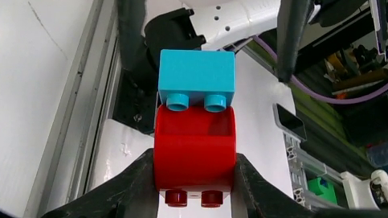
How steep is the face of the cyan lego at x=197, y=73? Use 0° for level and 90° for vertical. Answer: 49°
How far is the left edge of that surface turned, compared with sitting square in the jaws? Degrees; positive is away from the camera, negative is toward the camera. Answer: -1
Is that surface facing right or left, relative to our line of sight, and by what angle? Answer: 1° left
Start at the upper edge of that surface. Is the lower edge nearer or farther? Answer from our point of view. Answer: nearer
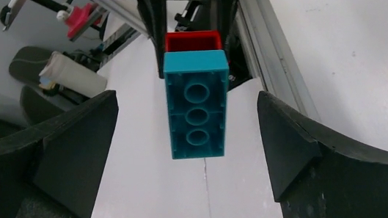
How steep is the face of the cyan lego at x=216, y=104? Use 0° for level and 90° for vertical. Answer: 73°
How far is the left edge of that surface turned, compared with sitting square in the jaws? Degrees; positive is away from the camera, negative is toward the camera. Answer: -1
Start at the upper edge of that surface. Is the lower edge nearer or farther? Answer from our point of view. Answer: farther
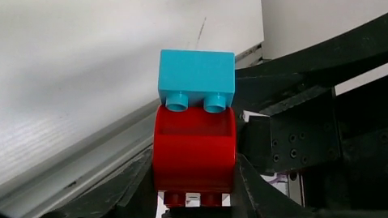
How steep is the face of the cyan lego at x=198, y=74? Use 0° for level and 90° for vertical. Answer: 60°
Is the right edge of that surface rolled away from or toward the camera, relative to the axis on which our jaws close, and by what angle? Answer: 1° away
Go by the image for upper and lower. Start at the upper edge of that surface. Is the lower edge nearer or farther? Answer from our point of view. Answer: nearer
